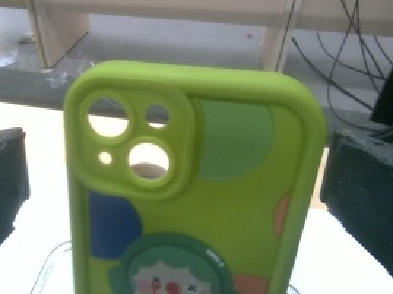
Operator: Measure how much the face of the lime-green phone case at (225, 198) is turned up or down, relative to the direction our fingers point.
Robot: 2 deg down
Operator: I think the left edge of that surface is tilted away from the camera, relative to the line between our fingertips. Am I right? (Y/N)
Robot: Y
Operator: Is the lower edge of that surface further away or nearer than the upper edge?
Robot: Further away
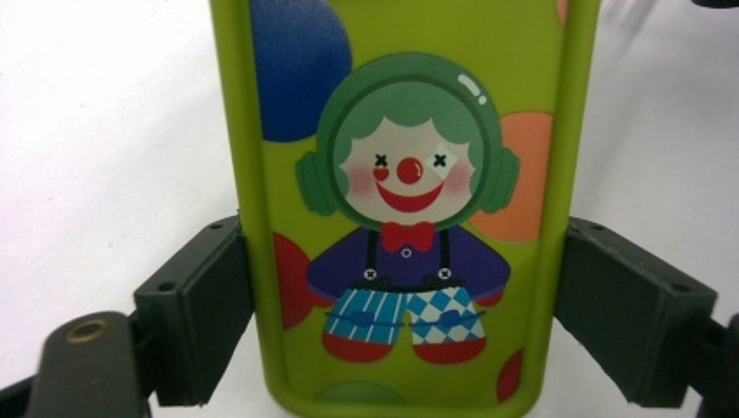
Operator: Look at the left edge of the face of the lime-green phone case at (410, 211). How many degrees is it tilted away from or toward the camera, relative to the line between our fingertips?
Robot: 1 deg away
